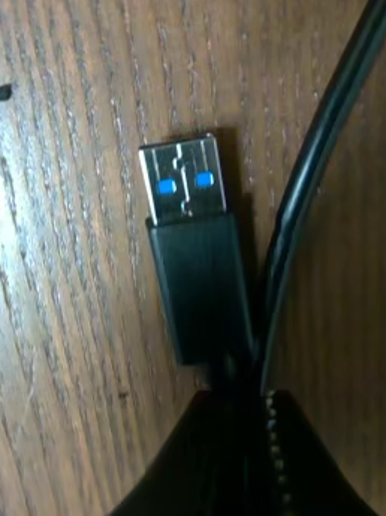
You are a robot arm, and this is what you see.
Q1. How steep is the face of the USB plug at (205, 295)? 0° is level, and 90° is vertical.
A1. 4 degrees

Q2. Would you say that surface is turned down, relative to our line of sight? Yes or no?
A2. yes

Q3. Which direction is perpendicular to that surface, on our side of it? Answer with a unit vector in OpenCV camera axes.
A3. x=0.02, y=0.30, z=-0.95

